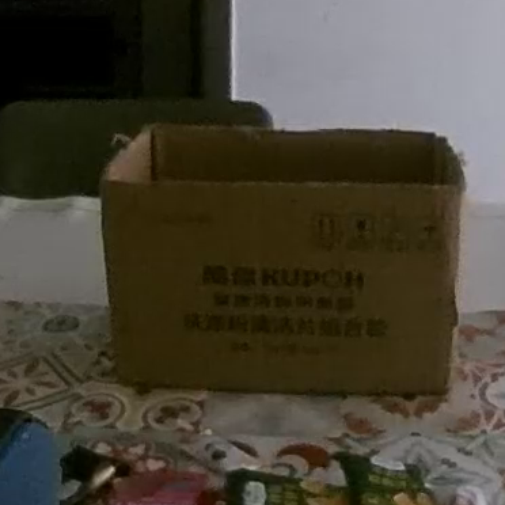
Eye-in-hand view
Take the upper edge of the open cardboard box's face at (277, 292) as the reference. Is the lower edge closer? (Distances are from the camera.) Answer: No.
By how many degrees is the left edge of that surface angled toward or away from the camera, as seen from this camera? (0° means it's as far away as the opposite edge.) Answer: Away by 6 deg.
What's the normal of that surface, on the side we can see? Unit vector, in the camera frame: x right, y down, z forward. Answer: [-0.12, 0.39, -0.91]
